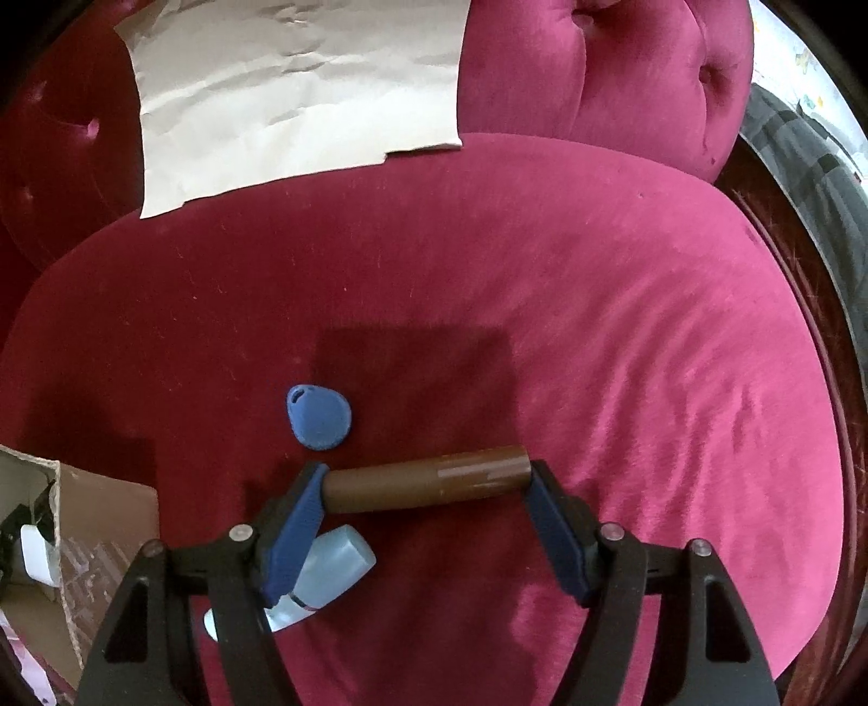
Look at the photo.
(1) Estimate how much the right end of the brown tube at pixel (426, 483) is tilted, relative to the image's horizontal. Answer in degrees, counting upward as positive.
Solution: 9
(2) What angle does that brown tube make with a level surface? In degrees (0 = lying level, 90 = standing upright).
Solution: 3°
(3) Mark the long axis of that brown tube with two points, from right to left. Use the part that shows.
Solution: (530, 464) and (322, 495)
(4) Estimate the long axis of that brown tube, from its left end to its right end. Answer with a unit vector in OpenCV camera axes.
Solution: (0.99, -0.16, 0.03)
